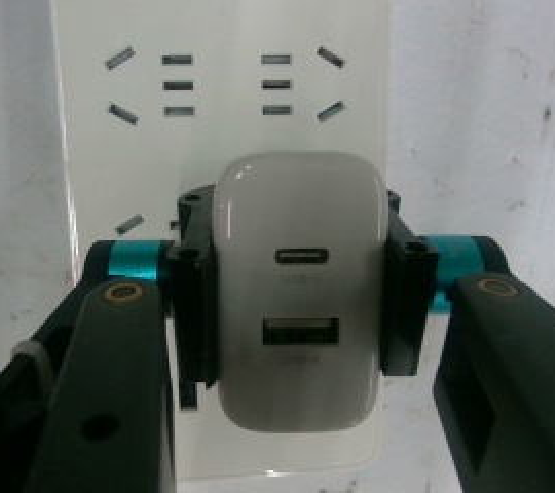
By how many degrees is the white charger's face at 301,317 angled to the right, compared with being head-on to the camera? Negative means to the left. 7
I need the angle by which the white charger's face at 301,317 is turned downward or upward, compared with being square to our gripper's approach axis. up by 9°
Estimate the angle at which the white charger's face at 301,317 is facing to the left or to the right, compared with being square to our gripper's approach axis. 0°
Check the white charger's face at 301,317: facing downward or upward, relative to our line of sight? down
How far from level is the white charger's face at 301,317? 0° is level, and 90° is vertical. 4°
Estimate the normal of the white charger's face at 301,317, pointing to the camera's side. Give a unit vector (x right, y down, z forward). (0.07, 0.16, -0.98)
